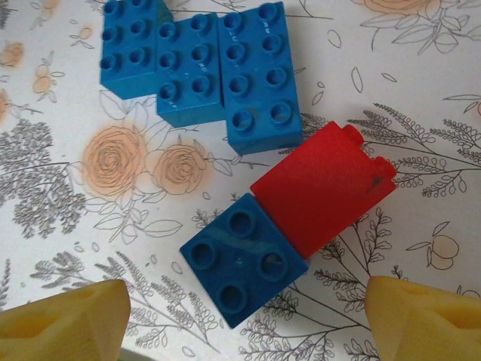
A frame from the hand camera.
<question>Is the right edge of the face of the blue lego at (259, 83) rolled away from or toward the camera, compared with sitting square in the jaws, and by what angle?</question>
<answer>toward by 13 deg</answer>
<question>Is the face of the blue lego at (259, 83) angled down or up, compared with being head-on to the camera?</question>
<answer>up</answer>
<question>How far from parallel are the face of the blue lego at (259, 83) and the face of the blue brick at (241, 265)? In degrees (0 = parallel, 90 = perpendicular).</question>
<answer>2 deg</answer>
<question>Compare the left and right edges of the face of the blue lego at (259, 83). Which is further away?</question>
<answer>left</answer>
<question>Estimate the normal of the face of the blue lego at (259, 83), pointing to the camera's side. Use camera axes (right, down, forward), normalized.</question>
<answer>[-0.24, -0.19, -0.95]</answer>
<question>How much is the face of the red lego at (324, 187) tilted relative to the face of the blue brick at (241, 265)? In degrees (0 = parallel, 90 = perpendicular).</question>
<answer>2 deg</answer>
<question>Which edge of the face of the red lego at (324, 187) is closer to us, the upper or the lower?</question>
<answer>lower</answer>
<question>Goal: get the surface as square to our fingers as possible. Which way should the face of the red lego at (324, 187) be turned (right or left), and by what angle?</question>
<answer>turn it right by 16 deg</answer>
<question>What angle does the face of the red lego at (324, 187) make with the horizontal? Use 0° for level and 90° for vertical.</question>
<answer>1 deg</answer>
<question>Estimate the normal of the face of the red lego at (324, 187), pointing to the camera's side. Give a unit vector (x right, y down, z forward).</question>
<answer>[-0.24, -0.18, -0.95]</answer>
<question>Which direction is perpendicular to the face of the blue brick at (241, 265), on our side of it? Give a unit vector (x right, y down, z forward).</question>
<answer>[-0.26, -0.20, -0.95]</answer>
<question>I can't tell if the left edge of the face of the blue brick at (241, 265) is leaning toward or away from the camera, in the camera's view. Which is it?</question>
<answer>away</answer>
